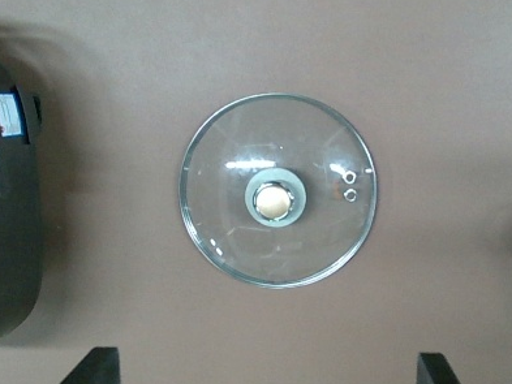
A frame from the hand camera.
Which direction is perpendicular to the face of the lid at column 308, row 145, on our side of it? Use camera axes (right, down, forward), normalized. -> (-0.13, 0.18, -0.98)
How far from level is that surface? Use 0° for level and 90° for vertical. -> 0°
